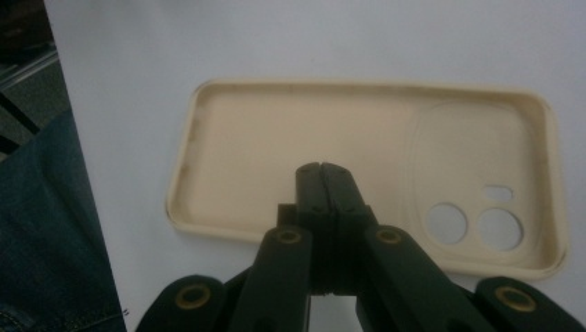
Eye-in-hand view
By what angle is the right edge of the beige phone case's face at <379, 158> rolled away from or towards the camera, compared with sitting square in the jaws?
10° towards the camera
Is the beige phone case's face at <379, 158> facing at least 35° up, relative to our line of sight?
no
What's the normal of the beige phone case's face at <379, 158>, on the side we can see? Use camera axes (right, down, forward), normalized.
(-0.17, -0.28, -0.95)
